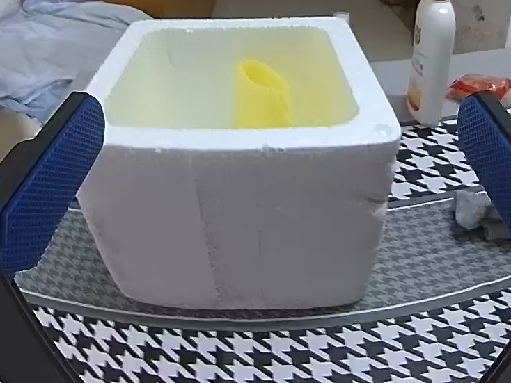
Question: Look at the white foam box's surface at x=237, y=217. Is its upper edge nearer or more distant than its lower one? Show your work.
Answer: Normal (right, down, forward): x=0.01, y=0.70, z=-0.71
Result: nearer

